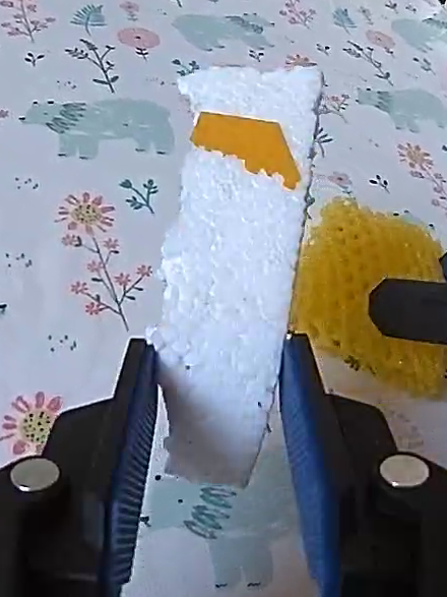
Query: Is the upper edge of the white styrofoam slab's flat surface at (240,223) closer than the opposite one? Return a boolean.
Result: False
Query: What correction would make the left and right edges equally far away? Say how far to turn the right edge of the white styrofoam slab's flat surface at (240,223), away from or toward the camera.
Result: Turn it away from the camera by 2 degrees
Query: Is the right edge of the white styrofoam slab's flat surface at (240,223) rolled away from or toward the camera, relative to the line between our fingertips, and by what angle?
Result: Toward by 4 degrees
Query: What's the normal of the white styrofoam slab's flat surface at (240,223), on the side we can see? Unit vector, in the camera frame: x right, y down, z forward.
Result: (-0.06, -0.20, -0.98)
